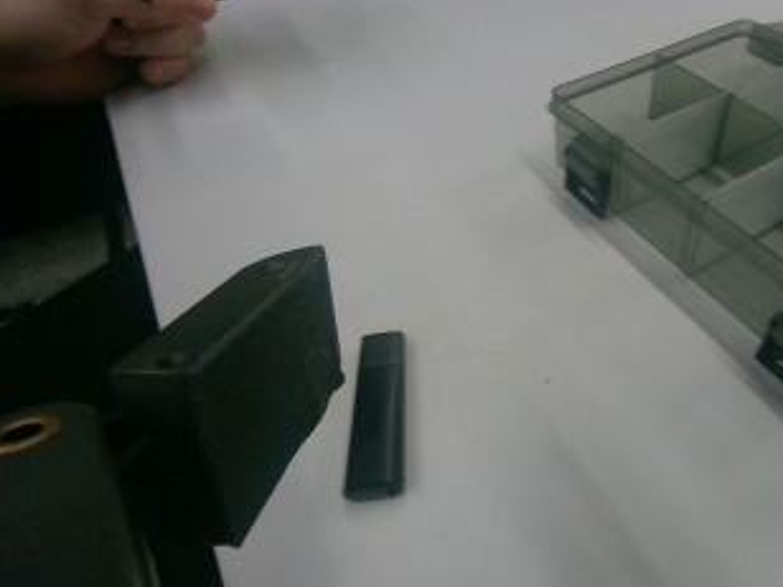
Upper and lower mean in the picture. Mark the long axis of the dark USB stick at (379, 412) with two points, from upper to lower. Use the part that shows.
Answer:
(382, 331) and (377, 499)
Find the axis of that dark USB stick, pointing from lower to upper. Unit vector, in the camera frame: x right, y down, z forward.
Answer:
[0.01, -0.73, 0.68]
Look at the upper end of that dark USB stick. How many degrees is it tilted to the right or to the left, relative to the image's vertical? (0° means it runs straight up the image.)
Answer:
to the right by 2°
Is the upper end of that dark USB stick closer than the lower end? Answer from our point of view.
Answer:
no
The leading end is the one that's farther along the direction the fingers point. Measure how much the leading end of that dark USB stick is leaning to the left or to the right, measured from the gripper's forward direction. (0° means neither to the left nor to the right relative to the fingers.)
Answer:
to the left by 11°
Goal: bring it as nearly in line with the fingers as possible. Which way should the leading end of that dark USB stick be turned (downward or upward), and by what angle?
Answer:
turn it downward by 29°
